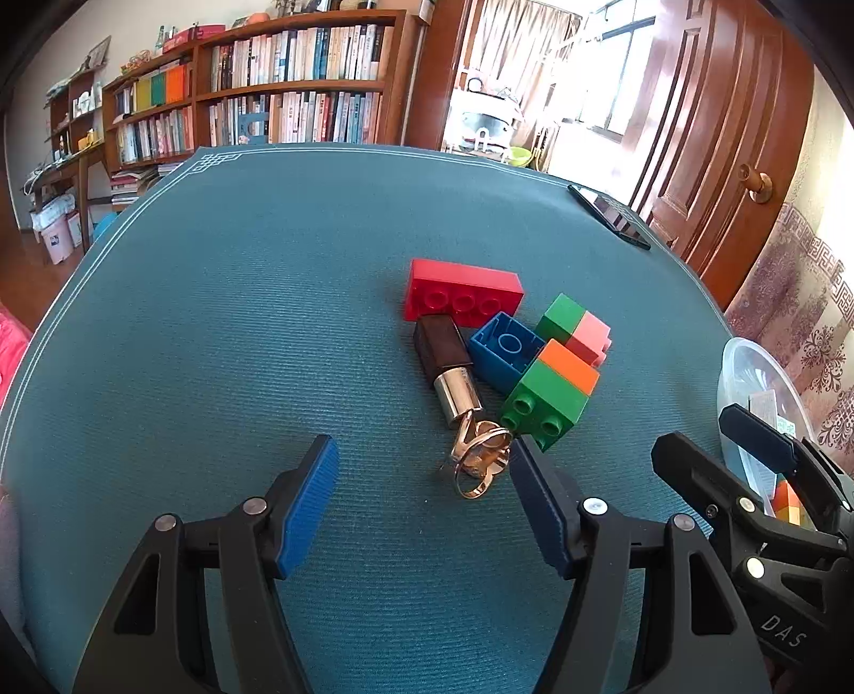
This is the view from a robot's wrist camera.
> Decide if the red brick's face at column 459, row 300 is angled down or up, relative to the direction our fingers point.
down
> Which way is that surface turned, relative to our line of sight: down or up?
down
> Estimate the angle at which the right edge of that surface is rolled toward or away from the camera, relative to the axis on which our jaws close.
2° away
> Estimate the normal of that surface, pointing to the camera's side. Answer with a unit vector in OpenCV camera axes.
[0.05, 0.69, -0.72]
